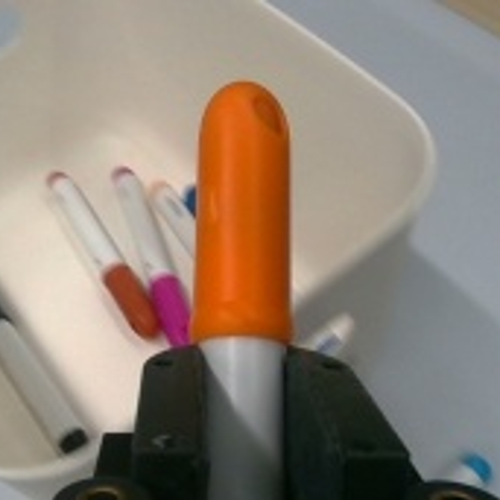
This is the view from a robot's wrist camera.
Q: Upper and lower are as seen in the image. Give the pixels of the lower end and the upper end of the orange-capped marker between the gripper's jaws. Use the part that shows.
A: column 242, row 342 and column 244, row 83
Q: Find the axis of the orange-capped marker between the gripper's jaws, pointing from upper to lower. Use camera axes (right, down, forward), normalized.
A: [0.00, 0.93, -0.38]
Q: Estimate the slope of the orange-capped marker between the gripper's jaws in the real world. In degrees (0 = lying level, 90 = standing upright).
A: 13°
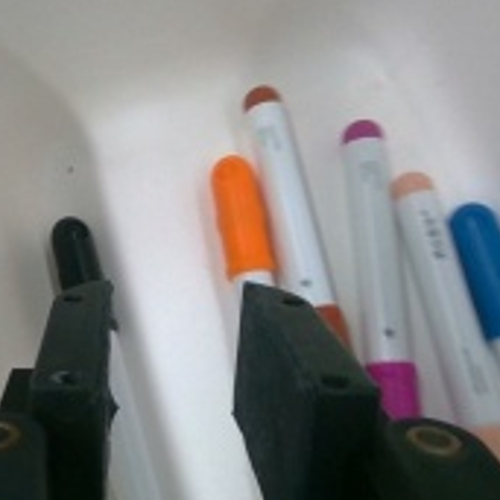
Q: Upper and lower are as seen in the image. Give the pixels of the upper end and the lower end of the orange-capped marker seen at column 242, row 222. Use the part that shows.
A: column 227, row 156 and column 256, row 288
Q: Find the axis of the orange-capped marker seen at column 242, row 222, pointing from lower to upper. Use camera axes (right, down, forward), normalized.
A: [-0.20, -0.93, 0.31]
